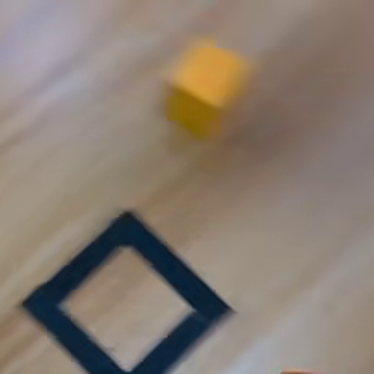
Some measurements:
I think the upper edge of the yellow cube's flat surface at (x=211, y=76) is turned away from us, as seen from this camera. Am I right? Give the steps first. Normal (right, down, forward): x=0.13, y=-0.47, z=-0.87
Result: Yes.
